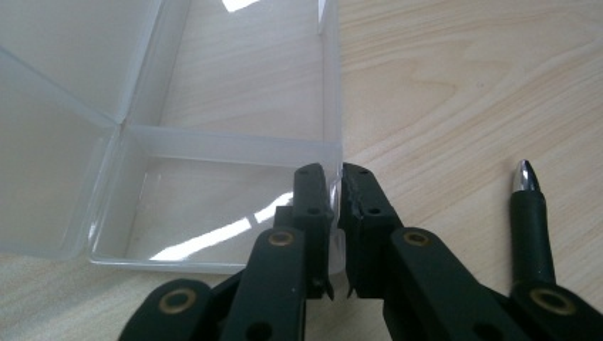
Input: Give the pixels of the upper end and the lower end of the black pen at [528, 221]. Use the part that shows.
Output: [523, 161] and [534, 286]
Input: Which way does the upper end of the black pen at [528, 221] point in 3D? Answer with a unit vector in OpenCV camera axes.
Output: x=0.24, y=-0.86, z=0.44
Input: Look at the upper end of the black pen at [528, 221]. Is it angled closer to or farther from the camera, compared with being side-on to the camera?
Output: Farther
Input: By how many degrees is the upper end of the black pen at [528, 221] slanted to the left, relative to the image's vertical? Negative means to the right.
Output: 5
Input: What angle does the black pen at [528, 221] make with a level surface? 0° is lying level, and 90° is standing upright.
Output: 0 deg
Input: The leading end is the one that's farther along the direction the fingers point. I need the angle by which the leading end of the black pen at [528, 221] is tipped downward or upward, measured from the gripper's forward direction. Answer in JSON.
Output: {"direction": "up", "degrees": 45}
